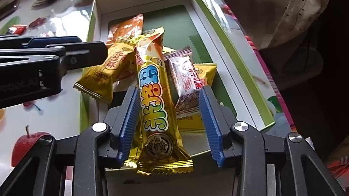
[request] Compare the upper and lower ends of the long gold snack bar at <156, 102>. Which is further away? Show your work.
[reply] Ends: lower <166, 175>; upper <147, 28>
Axis, upper to lower (right, down, forward): (0.17, 0.86, -0.48)
Result: upper
